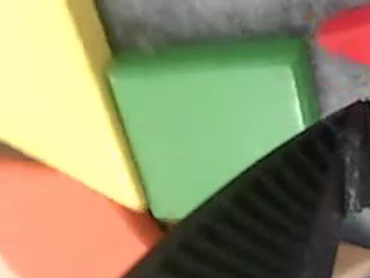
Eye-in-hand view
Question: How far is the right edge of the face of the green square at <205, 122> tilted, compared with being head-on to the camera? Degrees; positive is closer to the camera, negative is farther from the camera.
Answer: 20

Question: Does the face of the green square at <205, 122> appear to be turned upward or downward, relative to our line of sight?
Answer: Downward.

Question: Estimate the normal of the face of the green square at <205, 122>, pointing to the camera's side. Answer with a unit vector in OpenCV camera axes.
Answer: [-0.30, 0.60, -0.74]

